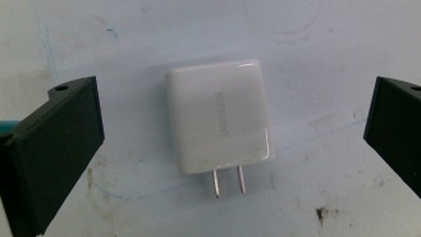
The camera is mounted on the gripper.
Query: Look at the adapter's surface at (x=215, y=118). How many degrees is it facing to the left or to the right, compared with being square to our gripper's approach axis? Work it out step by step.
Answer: Normal (right, down, forward): x=0.09, y=-0.04, z=-1.00
Fingers: x=-0.01, y=-0.42, z=0.91
Result: 5° right
